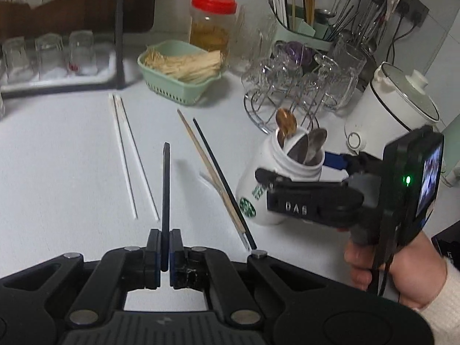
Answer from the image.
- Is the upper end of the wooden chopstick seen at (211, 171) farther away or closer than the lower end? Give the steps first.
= Ends: upper (177, 109); lower (243, 234)
Axis, lower to upper (right, down, forward): [-0.44, -0.77, 0.46]
Result: Farther away
